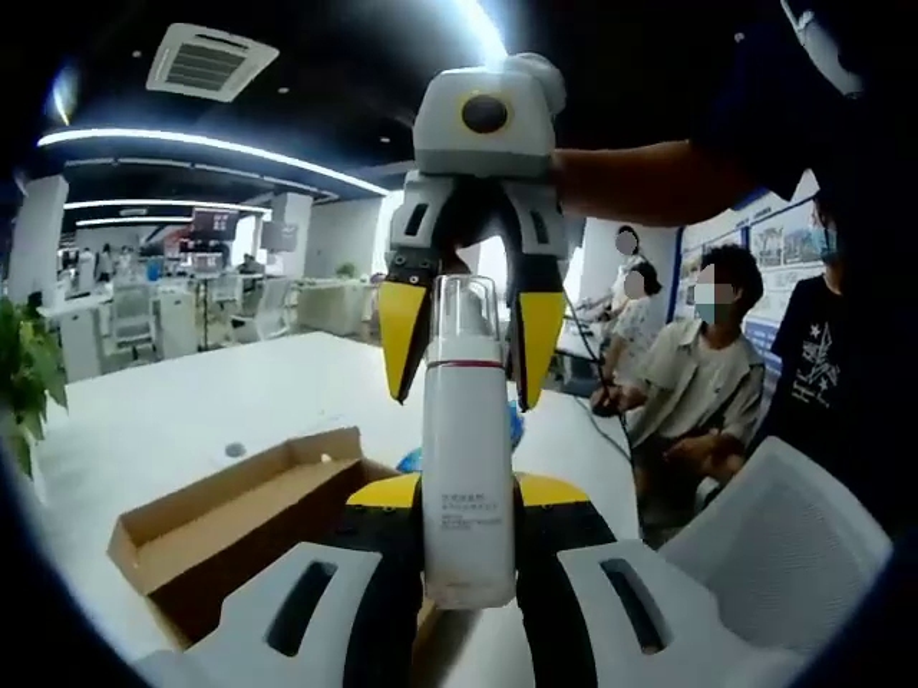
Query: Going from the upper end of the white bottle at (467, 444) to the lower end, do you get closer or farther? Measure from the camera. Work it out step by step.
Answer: Ends: lower (470, 608); upper (466, 275)
Axis, upper to lower (right, down, forward): [0.00, 0.86, -0.50]
Result: closer
